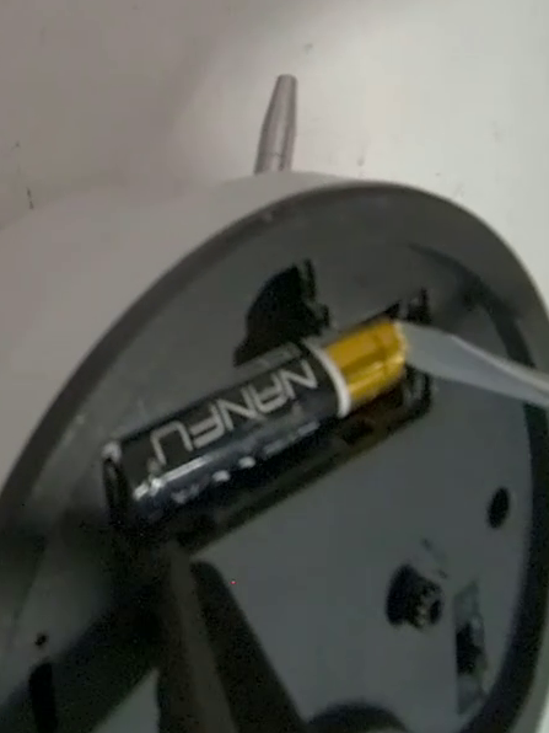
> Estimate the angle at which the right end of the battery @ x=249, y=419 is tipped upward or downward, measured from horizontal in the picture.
29 degrees up
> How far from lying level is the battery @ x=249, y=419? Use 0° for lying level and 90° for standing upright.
3 degrees
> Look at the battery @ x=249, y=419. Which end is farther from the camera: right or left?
Right
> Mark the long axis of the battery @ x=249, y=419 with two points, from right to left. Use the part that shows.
x=402, y=333 and x=106, y=500
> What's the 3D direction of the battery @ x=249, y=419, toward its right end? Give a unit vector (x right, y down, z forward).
[0.62, -0.35, 0.70]
